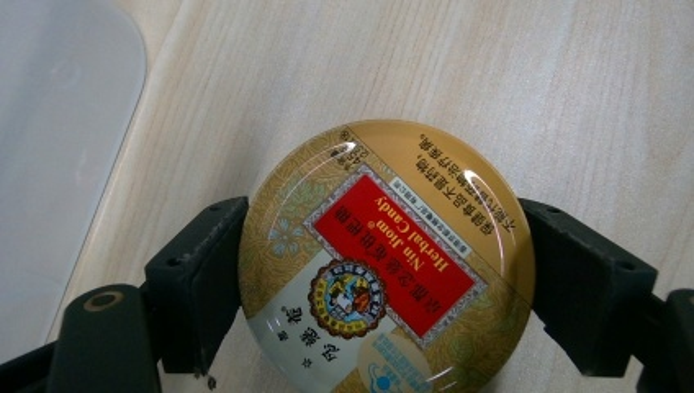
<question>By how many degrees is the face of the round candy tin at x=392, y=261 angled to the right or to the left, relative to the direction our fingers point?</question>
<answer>left by 3°</answer>
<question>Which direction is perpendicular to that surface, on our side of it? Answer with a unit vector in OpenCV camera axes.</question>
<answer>[-0.05, -0.11, -0.99]</answer>
